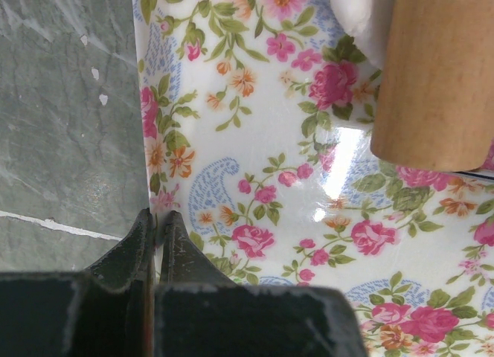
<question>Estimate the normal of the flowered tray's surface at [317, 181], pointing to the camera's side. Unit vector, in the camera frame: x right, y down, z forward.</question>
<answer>[0.09, 0.40, -0.91]</answer>
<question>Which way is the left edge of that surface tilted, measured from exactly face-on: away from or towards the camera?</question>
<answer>Towards</answer>
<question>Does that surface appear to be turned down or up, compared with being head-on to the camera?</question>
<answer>Down</answer>
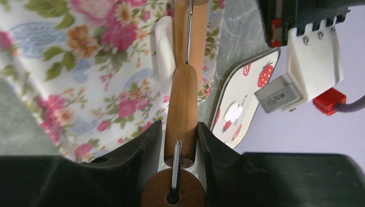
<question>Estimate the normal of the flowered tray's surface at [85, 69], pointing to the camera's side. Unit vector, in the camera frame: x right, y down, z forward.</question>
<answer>[0.70, 0.49, -0.52]</answer>
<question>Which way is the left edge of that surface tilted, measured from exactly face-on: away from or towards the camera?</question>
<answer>Towards</answer>
